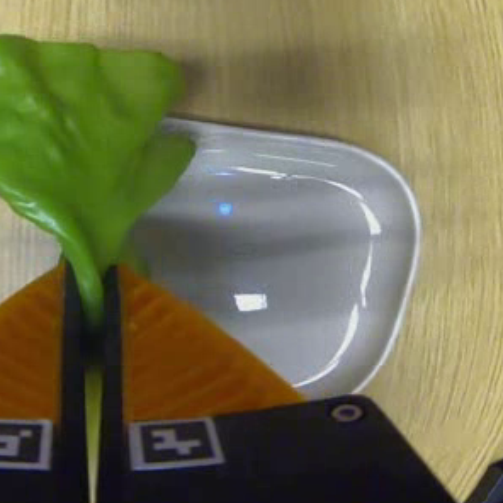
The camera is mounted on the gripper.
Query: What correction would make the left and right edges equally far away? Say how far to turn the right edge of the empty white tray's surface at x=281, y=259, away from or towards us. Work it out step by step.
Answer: Normal (right, down, forward): (0.08, 0.17, -0.98)
Result: Turn it towards us by 8 degrees
